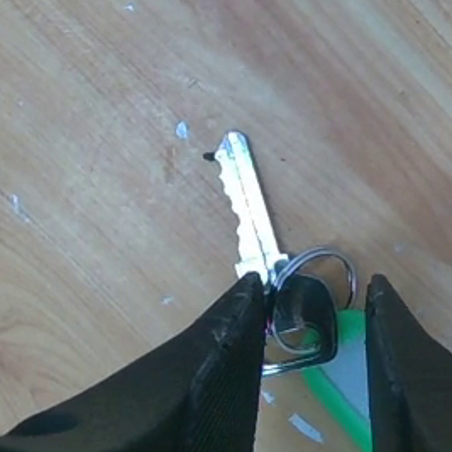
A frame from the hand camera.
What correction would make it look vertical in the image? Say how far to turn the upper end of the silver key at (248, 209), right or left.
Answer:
Turn it right by 15°
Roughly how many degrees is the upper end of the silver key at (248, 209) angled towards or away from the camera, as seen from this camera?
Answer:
Away from the camera by 1°
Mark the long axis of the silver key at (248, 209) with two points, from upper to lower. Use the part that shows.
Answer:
(228, 131) and (269, 286)
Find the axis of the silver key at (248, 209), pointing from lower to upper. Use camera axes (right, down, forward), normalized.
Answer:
[-0.26, -0.97, 0.00]
